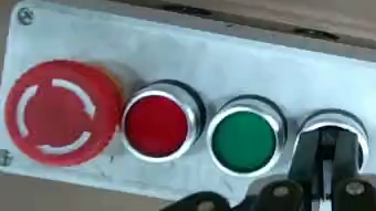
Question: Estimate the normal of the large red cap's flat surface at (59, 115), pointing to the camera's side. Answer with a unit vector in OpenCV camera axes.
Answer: x=-0.35, y=0.30, z=-0.89

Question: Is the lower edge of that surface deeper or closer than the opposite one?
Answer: deeper

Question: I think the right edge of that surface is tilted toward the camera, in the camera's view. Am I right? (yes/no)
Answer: yes

